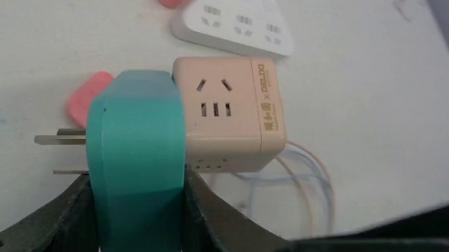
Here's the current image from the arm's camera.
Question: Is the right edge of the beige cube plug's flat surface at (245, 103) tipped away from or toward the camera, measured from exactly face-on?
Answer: away from the camera

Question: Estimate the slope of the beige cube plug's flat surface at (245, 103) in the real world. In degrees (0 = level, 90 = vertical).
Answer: 17 deg

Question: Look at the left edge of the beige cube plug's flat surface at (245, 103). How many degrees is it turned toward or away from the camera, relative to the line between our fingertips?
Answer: 5 deg toward the camera

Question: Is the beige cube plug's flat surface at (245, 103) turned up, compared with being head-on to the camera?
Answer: yes

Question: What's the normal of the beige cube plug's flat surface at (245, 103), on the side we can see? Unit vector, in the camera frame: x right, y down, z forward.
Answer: [0.26, -0.35, -0.90]

